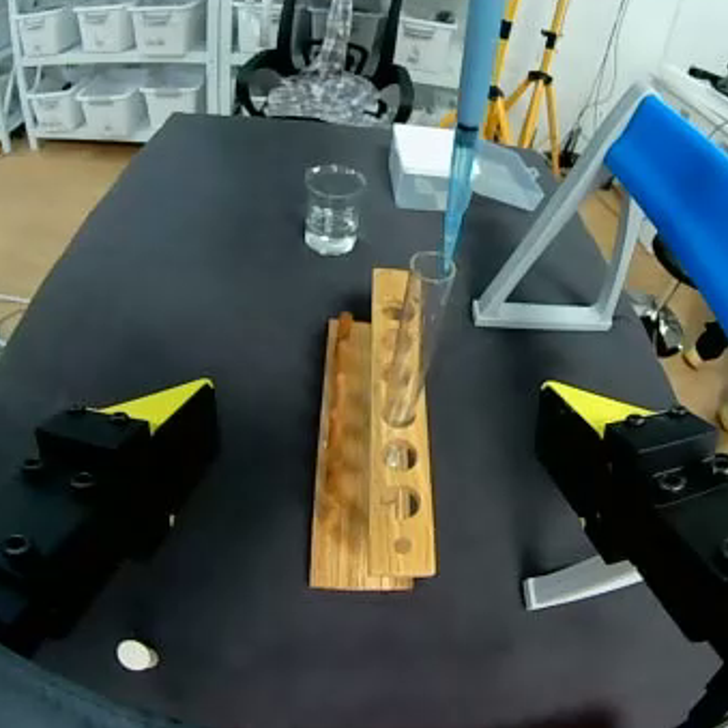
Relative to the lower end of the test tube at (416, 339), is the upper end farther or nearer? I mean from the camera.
nearer
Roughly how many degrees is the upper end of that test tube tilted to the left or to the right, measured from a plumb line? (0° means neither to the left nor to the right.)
2° left
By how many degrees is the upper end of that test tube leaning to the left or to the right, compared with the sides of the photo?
15° right
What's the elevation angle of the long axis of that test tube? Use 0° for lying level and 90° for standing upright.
88°
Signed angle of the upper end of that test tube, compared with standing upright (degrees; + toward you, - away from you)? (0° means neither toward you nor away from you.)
2
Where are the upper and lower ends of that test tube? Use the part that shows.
(438, 251) and (392, 426)
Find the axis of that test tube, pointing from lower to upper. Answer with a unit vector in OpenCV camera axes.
x=0.07, y=-0.56, z=-0.82
